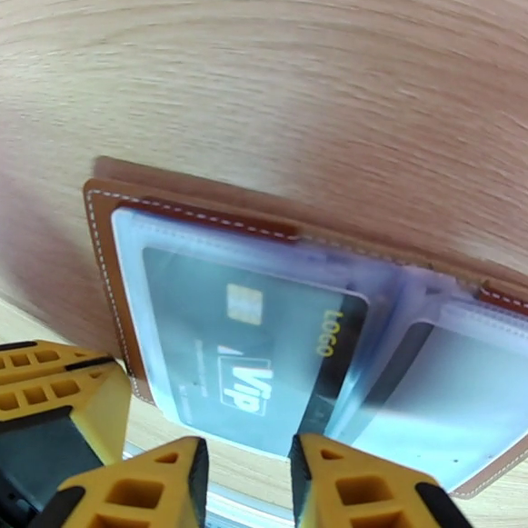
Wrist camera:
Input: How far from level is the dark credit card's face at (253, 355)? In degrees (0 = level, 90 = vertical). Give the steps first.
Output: Normal (right, down, forward): [-0.33, 0.54, -0.78]
Up: [-0.33, 0.57, -0.75]
Result: 2 degrees
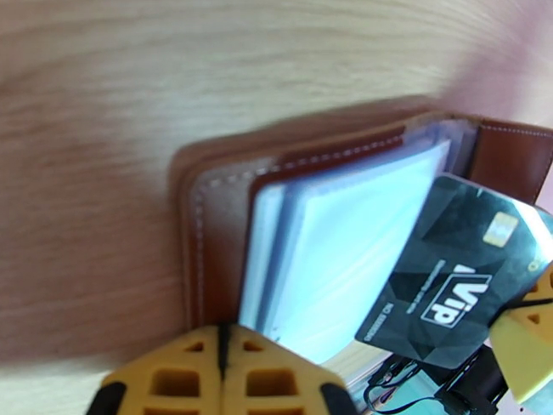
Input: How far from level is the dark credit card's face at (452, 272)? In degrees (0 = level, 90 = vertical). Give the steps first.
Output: Normal (right, down, forward): [-0.37, 0.50, -0.79]
Up: [0.55, 0.56, -0.61]
Result: 56 degrees
